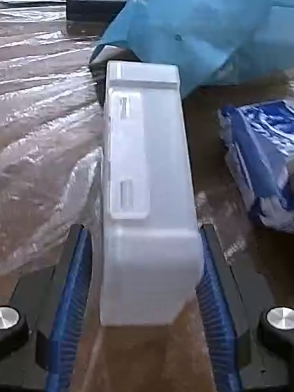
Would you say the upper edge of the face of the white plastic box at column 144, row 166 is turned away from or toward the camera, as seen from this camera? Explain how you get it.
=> Normal (right, down, forward): [0.08, -0.58, -0.81]
Result: away
